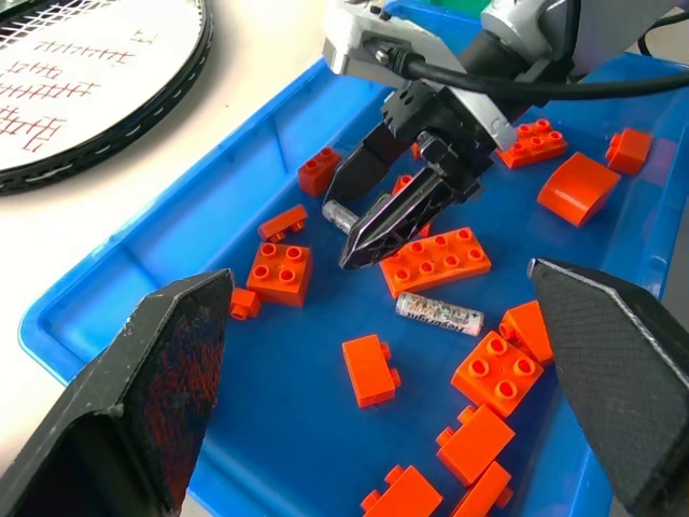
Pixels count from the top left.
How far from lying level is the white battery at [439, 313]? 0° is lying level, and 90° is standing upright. 2 degrees
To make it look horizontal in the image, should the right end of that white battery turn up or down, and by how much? Turn it 15 degrees up
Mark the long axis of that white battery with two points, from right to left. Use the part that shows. [482, 325] and [397, 301]
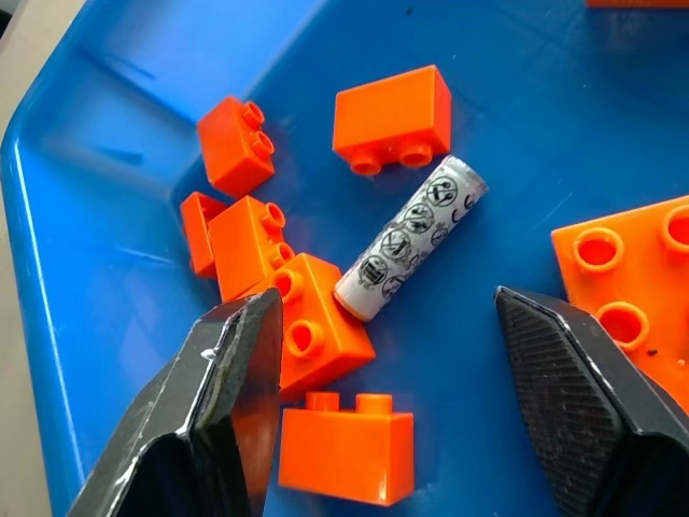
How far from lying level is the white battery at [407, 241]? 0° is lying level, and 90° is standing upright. 0 degrees
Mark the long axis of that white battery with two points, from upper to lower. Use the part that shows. [472, 170] and [346, 309]
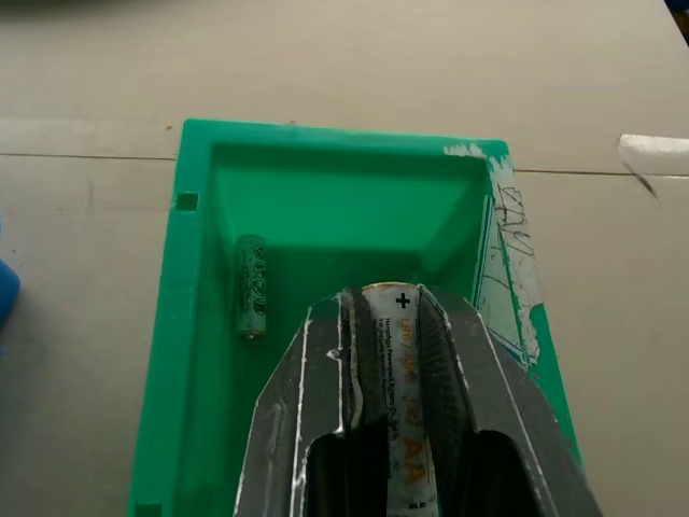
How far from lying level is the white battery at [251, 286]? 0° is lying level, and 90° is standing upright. 3 degrees
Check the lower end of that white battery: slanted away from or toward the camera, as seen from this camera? Toward the camera
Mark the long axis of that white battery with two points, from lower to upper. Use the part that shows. [250, 337] and [251, 235]
